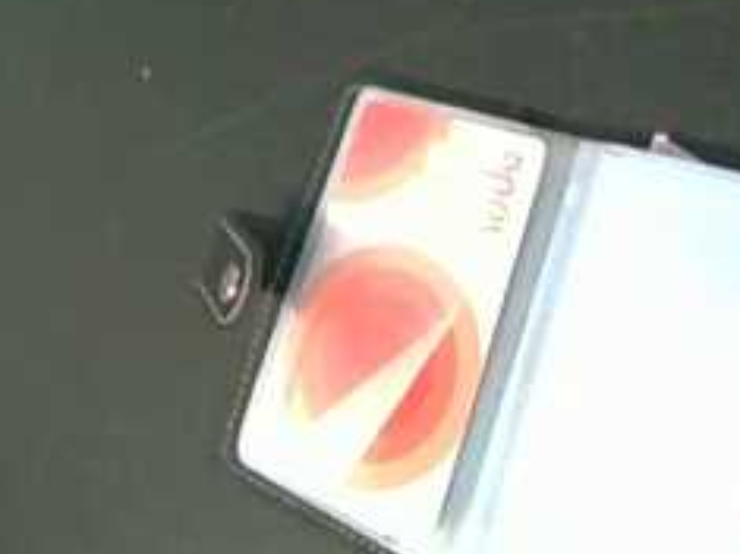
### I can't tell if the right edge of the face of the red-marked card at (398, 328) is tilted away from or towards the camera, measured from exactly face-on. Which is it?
towards

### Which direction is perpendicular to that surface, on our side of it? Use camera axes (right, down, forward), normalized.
x=-0.58, y=-0.18, z=-0.79

